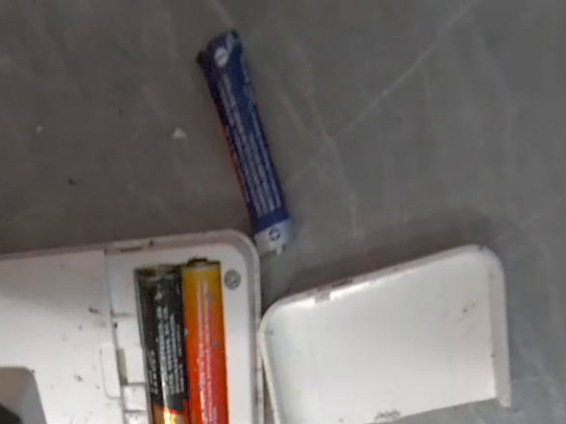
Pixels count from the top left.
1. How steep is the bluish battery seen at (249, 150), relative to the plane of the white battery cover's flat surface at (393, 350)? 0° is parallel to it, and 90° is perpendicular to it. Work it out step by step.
Ends: lower (279, 250); upper (215, 36)
Axis, upper to lower (right, down, forward): (0.35, 0.94, -0.01)
Other normal: (-0.06, 0.05, -1.00)
Result: 2 deg
